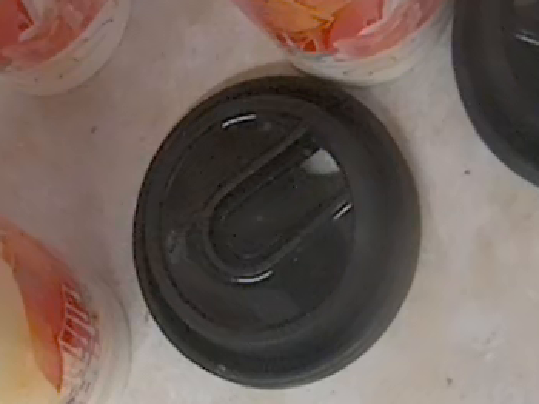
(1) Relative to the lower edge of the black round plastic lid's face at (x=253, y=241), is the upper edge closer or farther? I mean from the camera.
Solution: farther
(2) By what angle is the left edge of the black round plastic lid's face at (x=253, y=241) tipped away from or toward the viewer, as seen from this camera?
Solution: 18 degrees away
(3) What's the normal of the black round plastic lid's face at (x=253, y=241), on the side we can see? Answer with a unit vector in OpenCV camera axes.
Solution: [-0.28, -0.26, -0.92]
